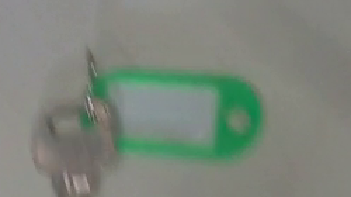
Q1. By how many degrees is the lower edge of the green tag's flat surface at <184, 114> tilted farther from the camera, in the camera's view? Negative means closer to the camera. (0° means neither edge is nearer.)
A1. -15

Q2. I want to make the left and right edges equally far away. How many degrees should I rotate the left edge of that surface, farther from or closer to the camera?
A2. turn it 8 degrees closer to the camera

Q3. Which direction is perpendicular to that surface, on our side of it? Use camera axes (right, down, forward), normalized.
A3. x=-0.15, y=-0.29, z=-0.95

